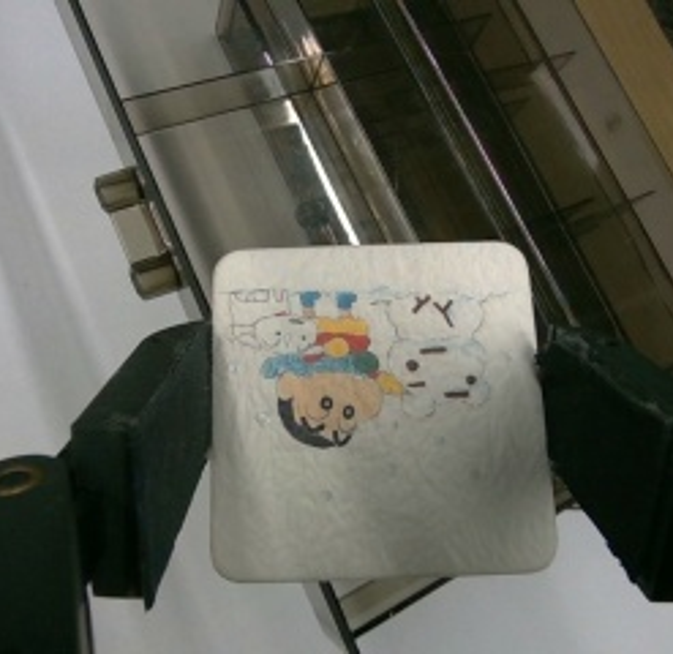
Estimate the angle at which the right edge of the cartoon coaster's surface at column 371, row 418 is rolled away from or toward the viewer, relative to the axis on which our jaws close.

toward by 1°

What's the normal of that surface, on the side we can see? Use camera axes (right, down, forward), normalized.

[0.01, -0.17, -0.99]

